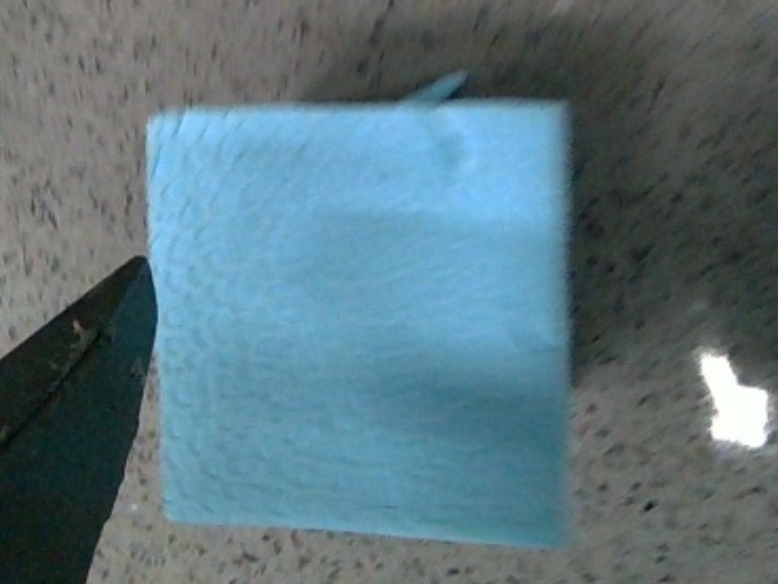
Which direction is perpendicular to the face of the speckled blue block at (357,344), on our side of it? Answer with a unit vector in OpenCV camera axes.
[-0.24, 0.21, -0.95]

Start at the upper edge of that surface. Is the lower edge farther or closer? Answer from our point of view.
farther

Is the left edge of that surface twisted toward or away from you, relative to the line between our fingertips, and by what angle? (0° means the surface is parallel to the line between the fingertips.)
away by 13°

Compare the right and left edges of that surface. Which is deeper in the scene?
left

